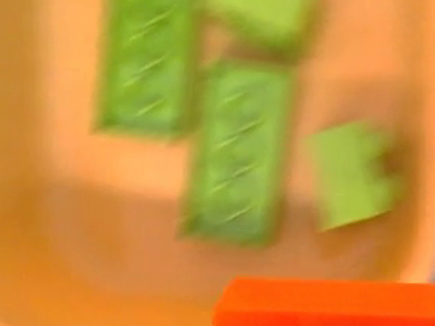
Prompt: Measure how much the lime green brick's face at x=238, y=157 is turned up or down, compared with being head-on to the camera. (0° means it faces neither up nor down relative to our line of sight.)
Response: 4° up

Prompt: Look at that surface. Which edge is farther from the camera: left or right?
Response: left

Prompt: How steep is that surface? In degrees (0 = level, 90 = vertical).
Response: 1°

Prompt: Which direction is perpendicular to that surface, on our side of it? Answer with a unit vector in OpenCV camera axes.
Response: (-0.30, -0.06, -0.95)

